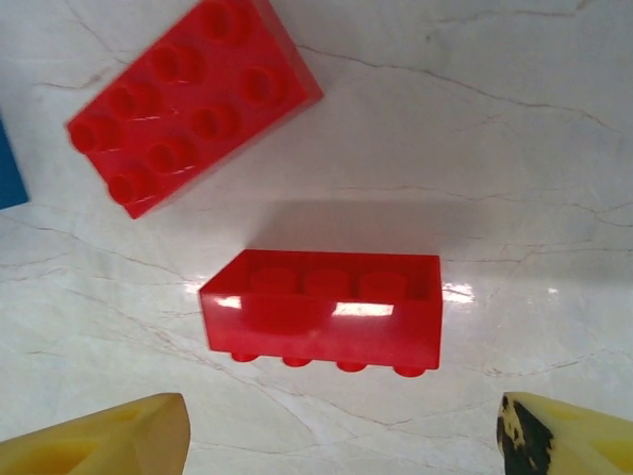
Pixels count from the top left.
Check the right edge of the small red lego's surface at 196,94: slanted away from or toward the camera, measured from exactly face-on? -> toward
